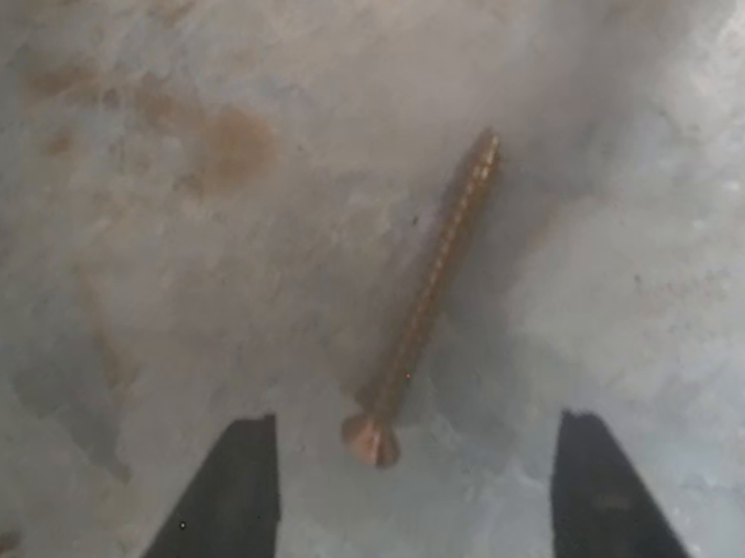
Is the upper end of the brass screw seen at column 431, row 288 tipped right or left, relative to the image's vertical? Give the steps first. Ends: upper column 495, row 132; lower column 359, row 460
Result: right
